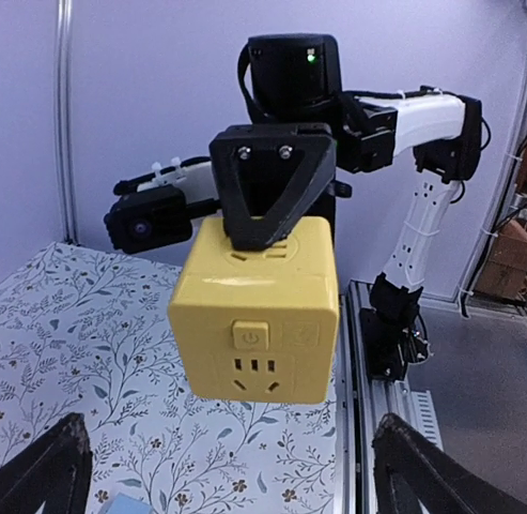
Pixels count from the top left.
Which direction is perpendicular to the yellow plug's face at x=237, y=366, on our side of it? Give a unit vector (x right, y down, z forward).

[-0.09, 0.55, -0.83]

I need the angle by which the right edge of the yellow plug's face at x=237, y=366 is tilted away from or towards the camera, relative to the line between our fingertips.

9 degrees towards the camera

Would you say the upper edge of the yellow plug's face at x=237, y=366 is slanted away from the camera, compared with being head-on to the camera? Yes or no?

No

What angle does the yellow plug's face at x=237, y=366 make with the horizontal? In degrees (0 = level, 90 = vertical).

85 degrees

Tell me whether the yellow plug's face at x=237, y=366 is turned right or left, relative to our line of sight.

Left

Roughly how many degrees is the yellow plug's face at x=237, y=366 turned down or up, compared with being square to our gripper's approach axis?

8 degrees down

